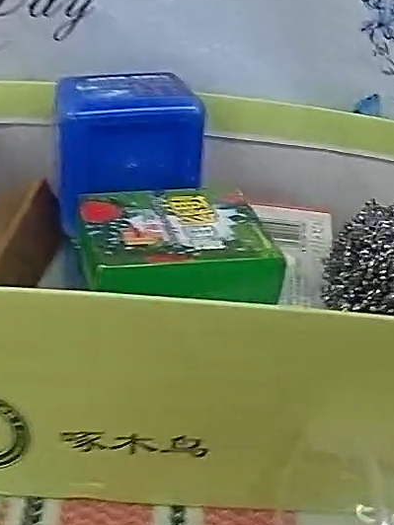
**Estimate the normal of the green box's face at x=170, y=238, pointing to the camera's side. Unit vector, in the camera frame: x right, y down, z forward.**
[0.06, -0.87, -0.50]

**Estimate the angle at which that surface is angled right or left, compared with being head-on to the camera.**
5 degrees right

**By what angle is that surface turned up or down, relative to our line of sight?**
62 degrees up

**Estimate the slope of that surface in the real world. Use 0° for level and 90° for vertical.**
5 degrees

